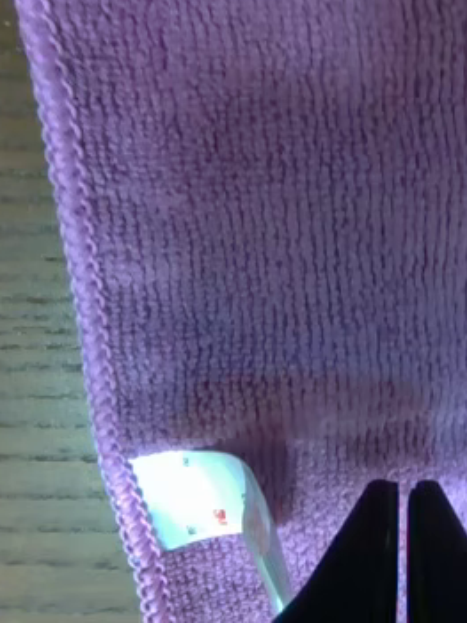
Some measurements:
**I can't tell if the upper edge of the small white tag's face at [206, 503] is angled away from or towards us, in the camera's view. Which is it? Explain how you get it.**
Normal (right, down, forward): x=-0.26, y=0.22, z=-0.94
Result: towards

